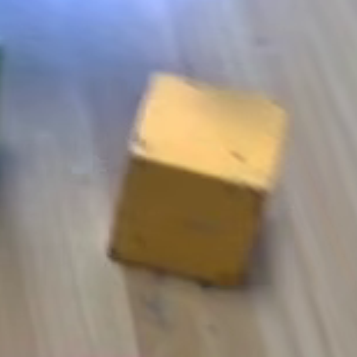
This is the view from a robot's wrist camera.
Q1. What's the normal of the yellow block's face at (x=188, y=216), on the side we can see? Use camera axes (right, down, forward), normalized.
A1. [-0.13, 0.59, -0.80]

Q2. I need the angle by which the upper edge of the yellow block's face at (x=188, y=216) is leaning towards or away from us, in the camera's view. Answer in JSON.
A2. {"direction": "towards", "degrees": 38}

